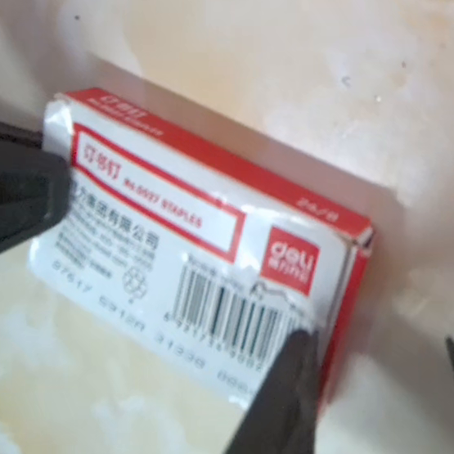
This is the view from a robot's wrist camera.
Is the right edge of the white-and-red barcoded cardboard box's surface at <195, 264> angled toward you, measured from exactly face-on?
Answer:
yes
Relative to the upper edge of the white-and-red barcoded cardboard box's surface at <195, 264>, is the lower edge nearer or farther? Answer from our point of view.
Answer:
farther
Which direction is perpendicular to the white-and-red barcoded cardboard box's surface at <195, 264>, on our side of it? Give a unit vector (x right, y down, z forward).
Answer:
[-0.56, 0.30, -0.77]
